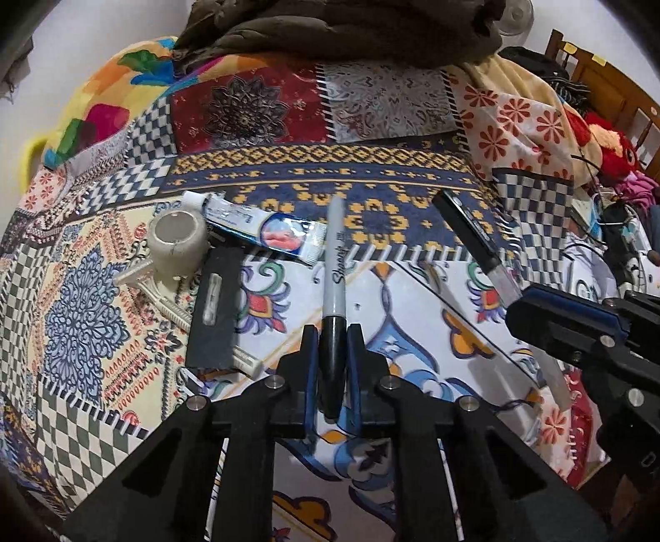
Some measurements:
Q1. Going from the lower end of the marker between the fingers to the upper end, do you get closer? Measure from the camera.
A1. No.

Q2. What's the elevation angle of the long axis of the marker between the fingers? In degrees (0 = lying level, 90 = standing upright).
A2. 4 degrees.

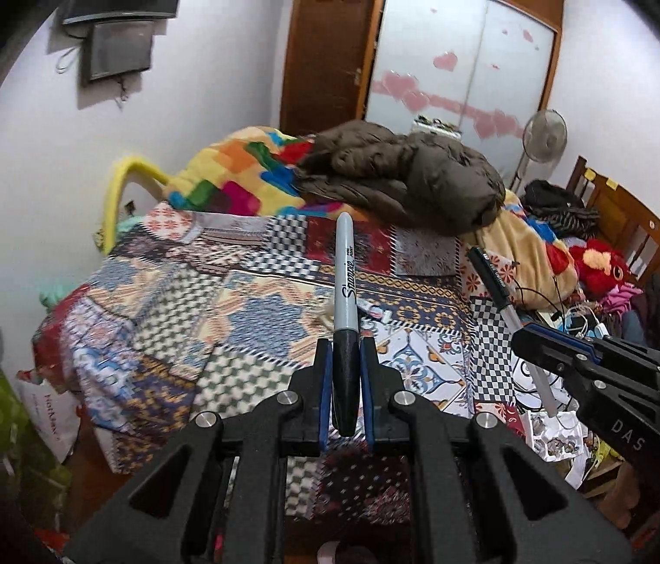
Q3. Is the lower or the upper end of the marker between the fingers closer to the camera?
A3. Lower.

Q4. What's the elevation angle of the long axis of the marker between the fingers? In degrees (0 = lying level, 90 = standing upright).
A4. 8 degrees.

